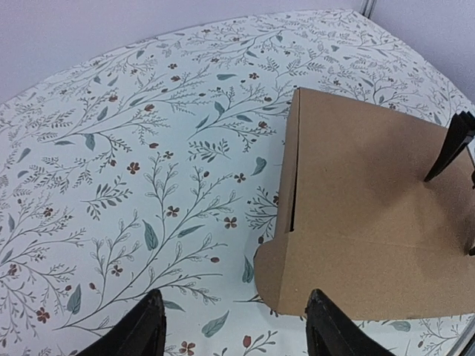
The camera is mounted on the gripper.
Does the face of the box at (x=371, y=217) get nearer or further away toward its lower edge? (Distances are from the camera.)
nearer
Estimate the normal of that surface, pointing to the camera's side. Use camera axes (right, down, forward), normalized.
x=0.00, y=-0.52, z=-0.85
